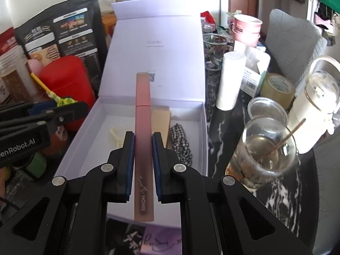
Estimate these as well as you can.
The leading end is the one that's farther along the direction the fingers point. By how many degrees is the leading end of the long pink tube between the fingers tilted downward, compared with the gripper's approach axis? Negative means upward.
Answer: -37
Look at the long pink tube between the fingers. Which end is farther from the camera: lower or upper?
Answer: upper
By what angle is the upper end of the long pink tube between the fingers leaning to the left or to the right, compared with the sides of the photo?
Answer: 0°
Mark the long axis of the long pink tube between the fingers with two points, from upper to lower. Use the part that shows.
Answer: [143, 72] and [144, 221]
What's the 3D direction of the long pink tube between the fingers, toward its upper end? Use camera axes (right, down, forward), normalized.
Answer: x=-0.09, y=-0.90, z=0.43
